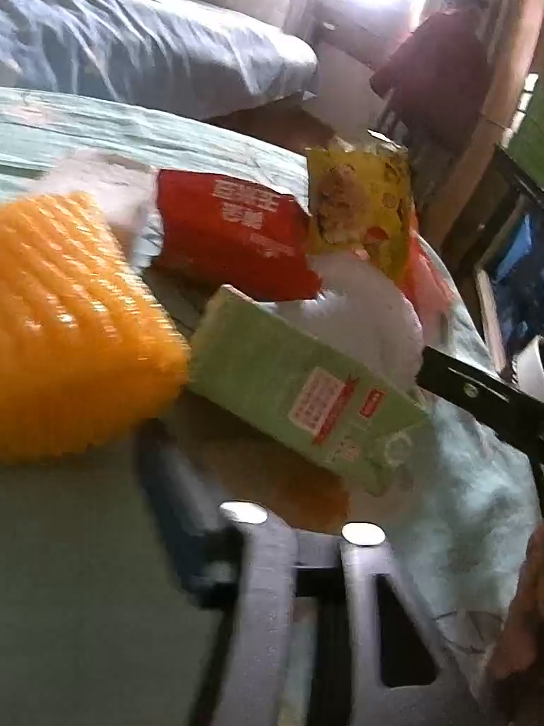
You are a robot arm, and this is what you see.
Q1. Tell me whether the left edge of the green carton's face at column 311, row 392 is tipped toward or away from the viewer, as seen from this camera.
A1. toward

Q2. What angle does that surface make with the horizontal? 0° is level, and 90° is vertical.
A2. 53°

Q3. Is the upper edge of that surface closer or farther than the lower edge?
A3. closer

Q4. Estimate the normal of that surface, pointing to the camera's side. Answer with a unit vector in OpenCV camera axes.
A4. x=0.15, y=0.16, z=-0.98

